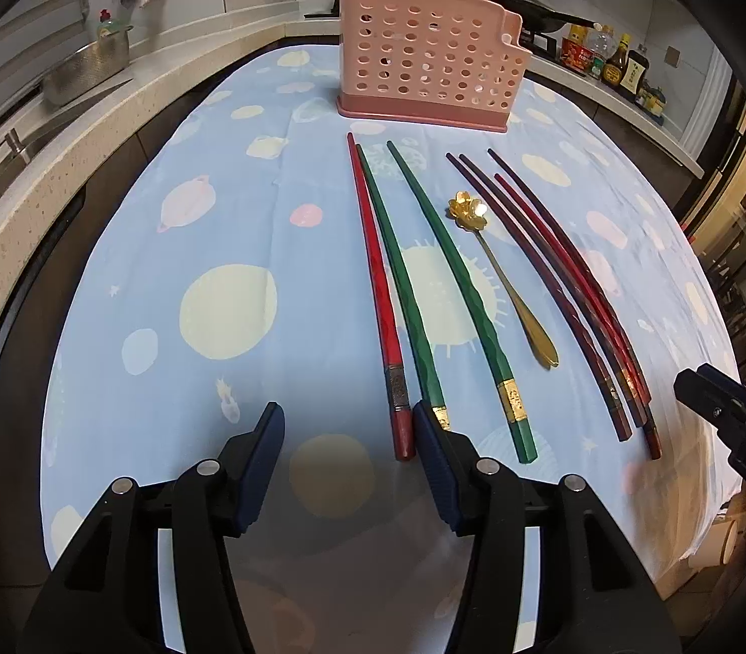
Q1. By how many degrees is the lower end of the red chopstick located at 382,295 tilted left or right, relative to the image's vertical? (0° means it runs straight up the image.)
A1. 10° right

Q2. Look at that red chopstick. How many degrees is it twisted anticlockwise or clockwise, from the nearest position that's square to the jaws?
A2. 7° anticlockwise

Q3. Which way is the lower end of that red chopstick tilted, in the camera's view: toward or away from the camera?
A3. toward

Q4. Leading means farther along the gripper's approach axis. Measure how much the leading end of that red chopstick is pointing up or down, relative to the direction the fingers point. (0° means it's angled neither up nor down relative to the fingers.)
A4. 48° up

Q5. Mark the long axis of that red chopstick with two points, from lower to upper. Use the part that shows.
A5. 406,460 and 349,133

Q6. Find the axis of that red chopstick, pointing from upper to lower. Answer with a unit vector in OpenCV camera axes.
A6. x=0.13, y=0.89, z=-0.44

